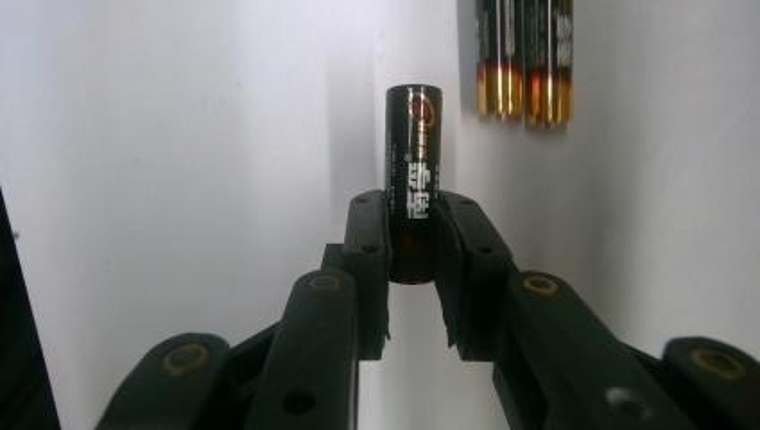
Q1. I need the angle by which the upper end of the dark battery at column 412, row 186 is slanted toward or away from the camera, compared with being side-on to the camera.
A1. toward by 12°

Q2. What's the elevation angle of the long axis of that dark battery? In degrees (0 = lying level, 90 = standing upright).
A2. 5°

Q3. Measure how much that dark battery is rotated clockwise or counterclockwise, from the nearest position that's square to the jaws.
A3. counterclockwise by 3°

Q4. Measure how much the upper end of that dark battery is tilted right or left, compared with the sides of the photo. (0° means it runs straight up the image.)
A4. left by 1°

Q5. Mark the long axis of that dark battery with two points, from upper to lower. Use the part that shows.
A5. column 410, row 85 and column 413, row 284

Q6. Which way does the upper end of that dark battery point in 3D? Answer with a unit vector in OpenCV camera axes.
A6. [-0.04, -0.96, -0.26]

